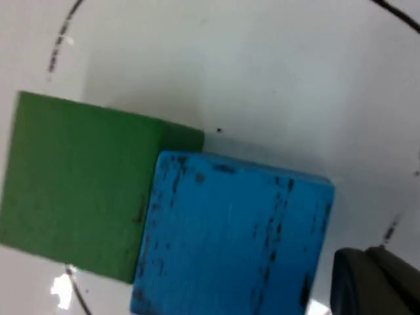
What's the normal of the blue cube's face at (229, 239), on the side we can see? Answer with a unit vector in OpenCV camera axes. [-0.22, -0.04, -0.98]
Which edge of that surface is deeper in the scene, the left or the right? Left.
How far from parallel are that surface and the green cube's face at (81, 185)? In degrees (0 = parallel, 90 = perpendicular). 2°.
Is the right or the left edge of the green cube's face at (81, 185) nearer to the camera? Right.
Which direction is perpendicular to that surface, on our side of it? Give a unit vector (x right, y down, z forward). [-0.23, -0.02, -0.97]
